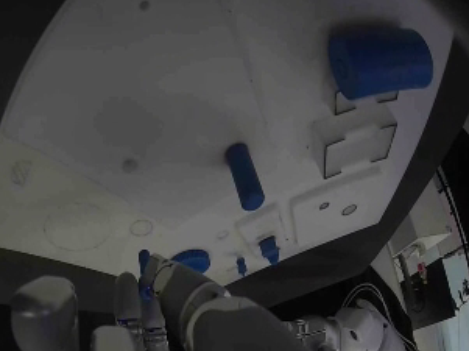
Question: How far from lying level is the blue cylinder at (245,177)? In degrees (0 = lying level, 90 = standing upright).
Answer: 86°

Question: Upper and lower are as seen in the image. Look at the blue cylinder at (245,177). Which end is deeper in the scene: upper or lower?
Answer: the upper end

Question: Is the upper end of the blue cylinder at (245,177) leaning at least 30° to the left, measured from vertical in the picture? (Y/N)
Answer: N

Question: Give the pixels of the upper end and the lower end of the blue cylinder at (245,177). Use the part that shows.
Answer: (234,145) and (255,209)

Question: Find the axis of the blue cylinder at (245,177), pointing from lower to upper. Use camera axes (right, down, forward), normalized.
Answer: [-0.30, -0.78, 0.55]

